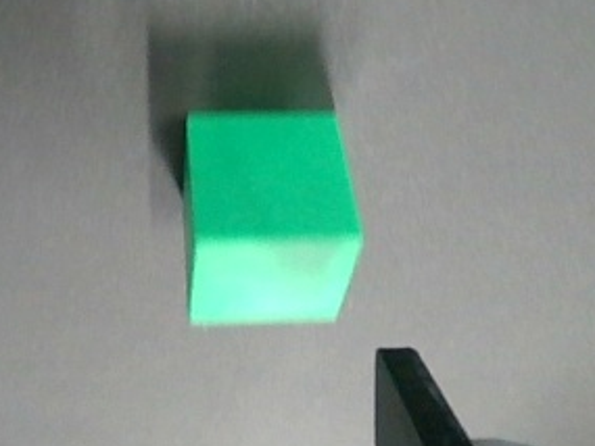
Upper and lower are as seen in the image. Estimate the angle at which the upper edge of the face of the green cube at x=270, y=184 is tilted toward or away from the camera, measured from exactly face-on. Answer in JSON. {"direction": "away", "degrees": 35}
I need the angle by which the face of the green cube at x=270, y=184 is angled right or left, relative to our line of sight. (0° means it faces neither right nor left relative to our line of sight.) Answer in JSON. {"direction": "right", "degrees": 6}
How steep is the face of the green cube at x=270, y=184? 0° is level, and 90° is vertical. 87 degrees
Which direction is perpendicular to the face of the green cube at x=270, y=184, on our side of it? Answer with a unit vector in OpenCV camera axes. x=0.11, y=-0.53, z=-0.84
